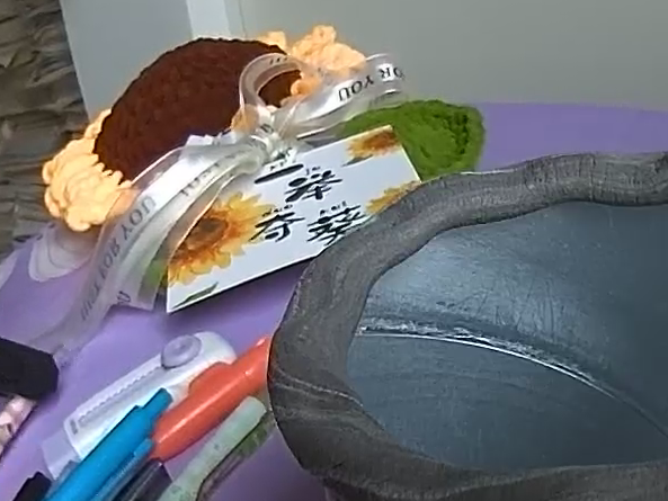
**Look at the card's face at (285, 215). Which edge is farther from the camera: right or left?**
The left edge

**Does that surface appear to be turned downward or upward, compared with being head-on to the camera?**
Upward

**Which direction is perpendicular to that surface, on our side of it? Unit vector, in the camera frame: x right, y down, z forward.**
x=-0.27, y=-0.79, z=-0.55

